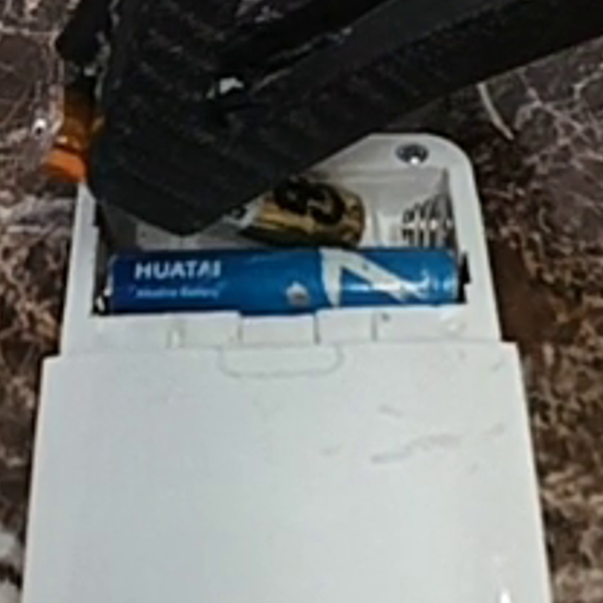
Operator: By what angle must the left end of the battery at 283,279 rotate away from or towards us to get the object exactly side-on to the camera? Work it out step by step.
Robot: Ends: left 107,283; right 459,279
Axis, right to left (right, down, forward): (-1.00, 0.01, 0.01)
Result: Turn it 2° towards us.
